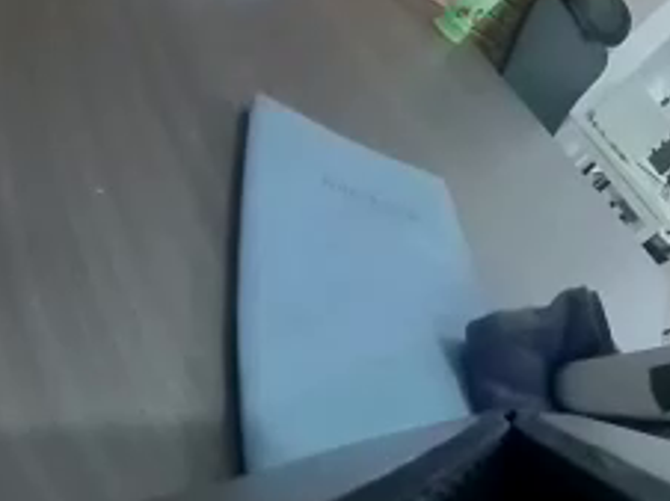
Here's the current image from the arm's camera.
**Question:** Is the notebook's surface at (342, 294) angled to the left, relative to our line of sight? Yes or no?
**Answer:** no

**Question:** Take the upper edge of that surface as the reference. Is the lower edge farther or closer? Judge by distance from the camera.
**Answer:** closer

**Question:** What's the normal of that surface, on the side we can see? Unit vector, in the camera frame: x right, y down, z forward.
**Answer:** (0.52, -0.57, -0.64)

